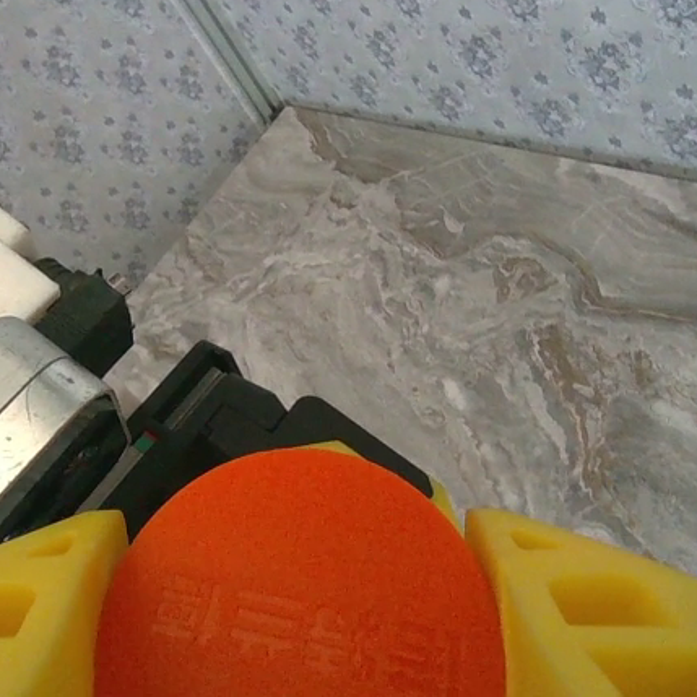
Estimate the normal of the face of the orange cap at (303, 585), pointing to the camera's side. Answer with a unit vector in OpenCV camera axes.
(0.07, -0.52, -0.85)
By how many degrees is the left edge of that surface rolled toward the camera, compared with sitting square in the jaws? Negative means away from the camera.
0
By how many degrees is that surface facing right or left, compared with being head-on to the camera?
1° right
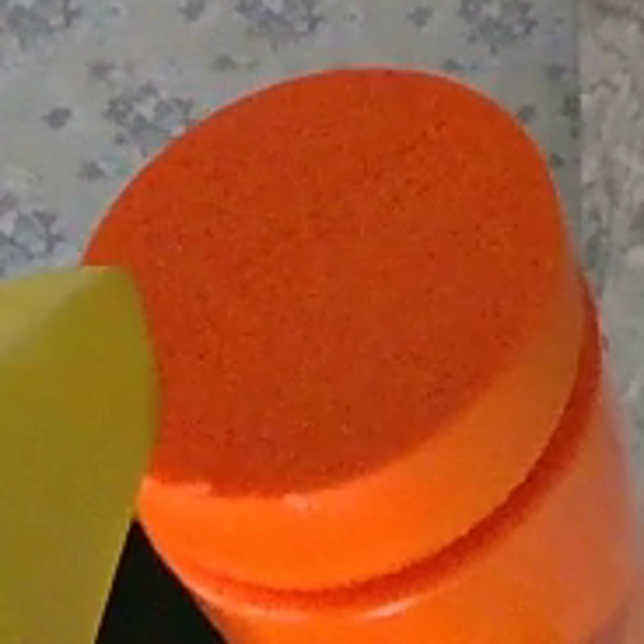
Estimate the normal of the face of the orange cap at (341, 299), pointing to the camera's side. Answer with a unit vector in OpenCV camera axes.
(-0.27, -0.43, -0.86)
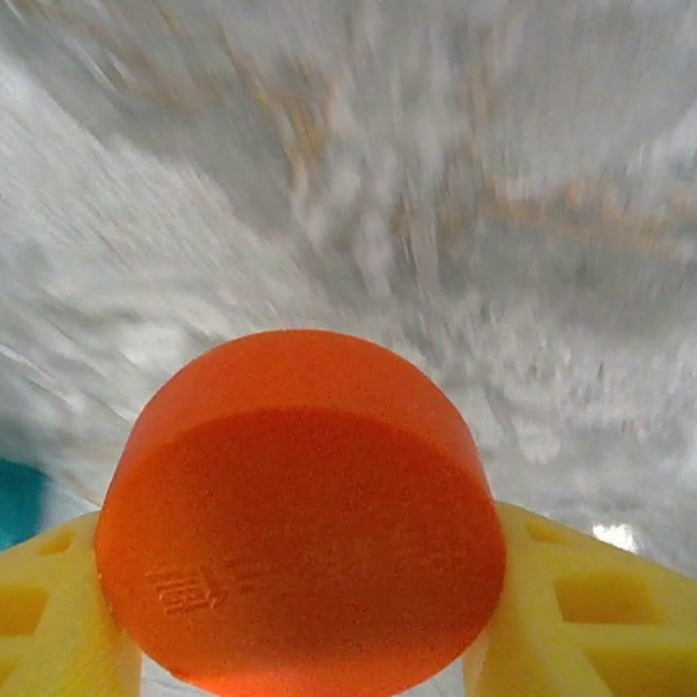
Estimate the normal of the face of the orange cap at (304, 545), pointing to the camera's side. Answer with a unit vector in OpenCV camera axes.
(0.09, 0.42, -0.90)
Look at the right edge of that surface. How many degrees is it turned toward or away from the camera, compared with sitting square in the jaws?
0°
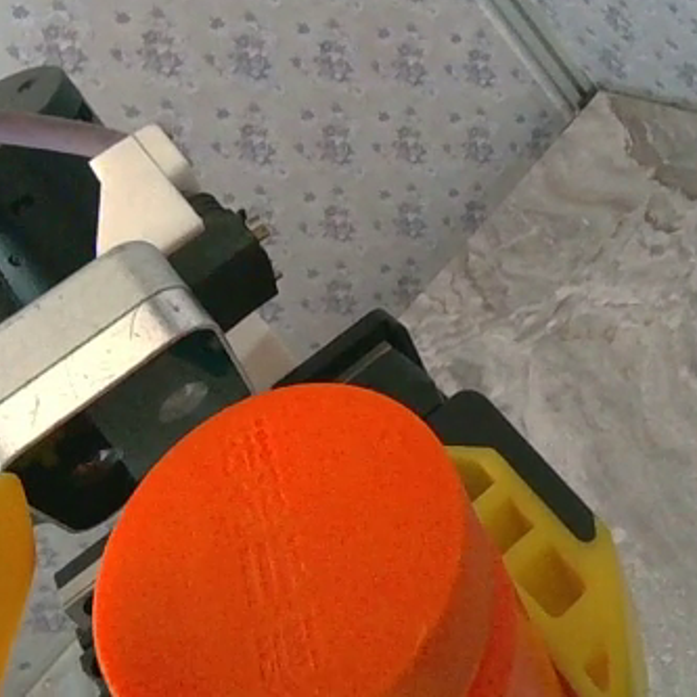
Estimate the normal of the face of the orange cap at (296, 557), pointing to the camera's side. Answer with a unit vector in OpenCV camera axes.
(-0.27, -0.58, -0.77)
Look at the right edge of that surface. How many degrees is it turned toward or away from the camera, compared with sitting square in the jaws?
14° toward
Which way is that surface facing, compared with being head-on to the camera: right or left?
left
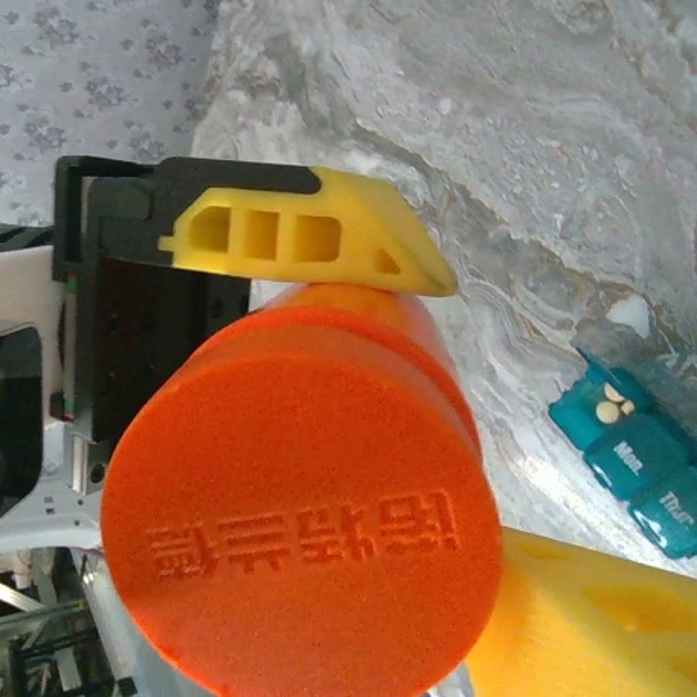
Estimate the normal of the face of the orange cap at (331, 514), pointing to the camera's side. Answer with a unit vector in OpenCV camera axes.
(0.02, 0.26, -0.96)
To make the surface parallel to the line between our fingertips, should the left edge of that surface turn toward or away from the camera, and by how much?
turn it 12° toward the camera
